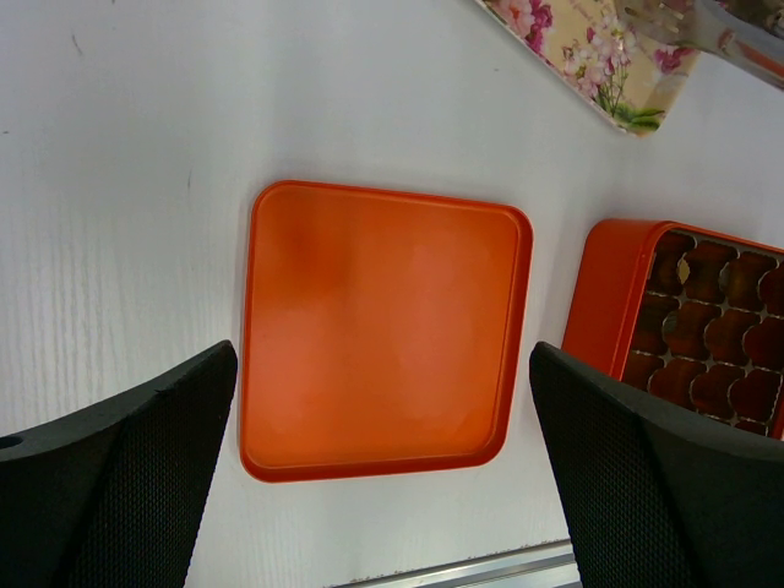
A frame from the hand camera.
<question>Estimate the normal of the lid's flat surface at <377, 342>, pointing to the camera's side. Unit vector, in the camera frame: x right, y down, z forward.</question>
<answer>x=0.33, y=0.17, z=-0.93</answer>
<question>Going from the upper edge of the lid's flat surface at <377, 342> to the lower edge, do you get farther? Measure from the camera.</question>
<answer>Yes.</answer>
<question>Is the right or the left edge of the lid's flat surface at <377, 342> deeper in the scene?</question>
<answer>Right.</answer>
